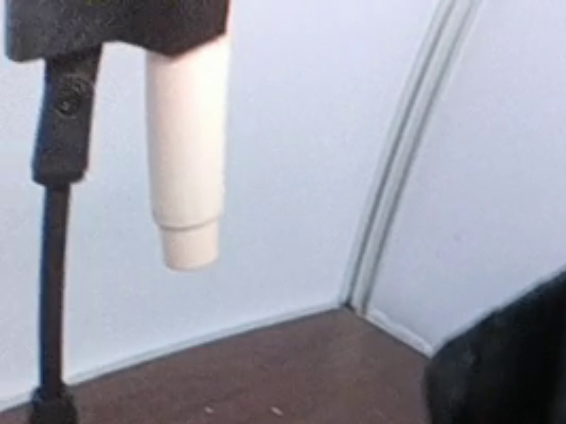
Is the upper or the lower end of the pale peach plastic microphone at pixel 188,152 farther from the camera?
the lower end

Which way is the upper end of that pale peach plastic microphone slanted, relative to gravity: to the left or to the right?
to the left

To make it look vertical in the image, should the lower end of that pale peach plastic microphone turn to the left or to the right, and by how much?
turn it to the left by 1°

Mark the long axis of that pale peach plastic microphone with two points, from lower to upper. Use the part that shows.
194,269 and 190,35

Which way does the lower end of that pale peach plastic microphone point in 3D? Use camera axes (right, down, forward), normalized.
x=0.02, y=0.91, z=0.42

